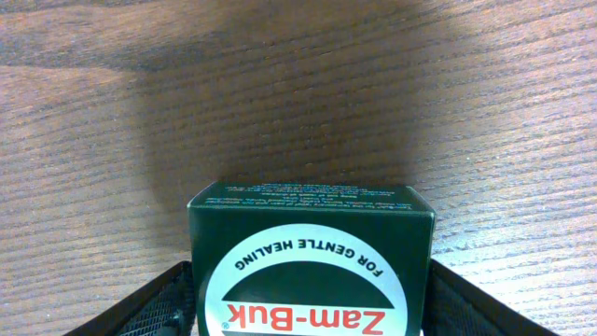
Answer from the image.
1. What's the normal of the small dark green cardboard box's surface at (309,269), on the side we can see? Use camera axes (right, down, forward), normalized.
[-0.05, 0.15, -0.99]
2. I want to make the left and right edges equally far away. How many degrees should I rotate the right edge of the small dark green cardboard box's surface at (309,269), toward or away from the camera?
turn it away from the camera by 1 degree
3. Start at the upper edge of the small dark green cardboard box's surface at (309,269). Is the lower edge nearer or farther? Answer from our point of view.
farther
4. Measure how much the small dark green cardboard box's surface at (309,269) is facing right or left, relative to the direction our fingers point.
left by 2 degrees
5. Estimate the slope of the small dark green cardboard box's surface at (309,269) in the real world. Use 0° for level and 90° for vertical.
5 degrees
